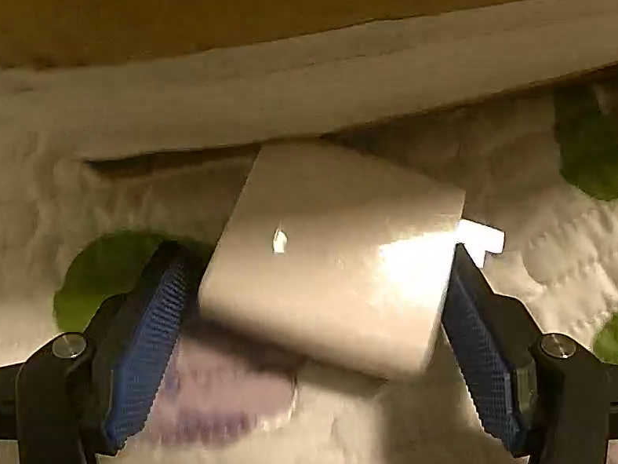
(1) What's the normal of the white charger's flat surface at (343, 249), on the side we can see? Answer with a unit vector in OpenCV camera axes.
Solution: x=0.03, y=-0.28, z=-0.96
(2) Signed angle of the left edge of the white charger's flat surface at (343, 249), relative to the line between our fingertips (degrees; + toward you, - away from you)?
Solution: 1
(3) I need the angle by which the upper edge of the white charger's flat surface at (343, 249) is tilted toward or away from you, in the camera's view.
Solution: 14° away
